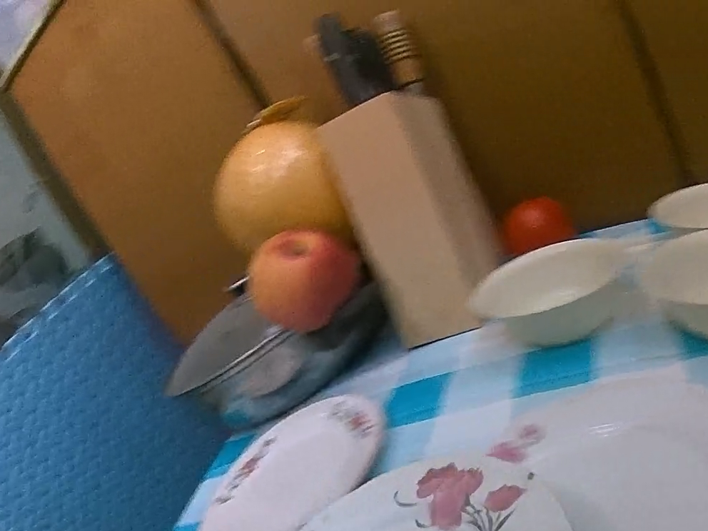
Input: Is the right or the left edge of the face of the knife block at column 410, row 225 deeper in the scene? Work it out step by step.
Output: Normal (right, down, forward): (-0.43, 0.20, -0.88)
Result: left
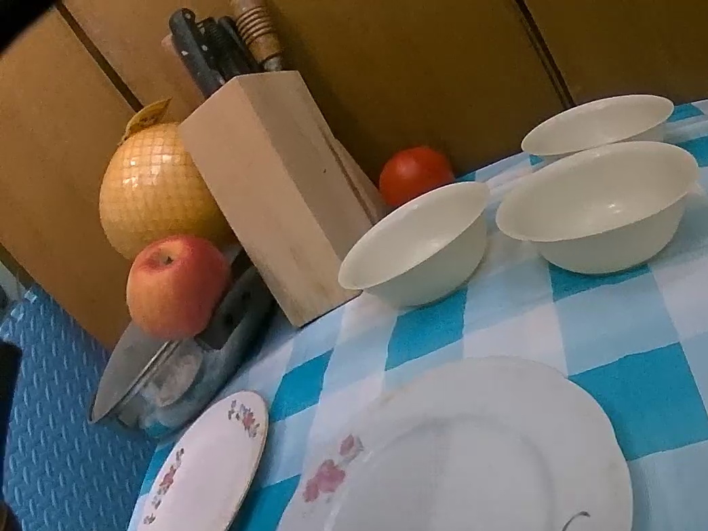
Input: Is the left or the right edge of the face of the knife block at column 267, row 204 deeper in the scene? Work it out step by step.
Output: Normal (right, down, forward): (-0.29, 0.33, -0.90)
Result: left
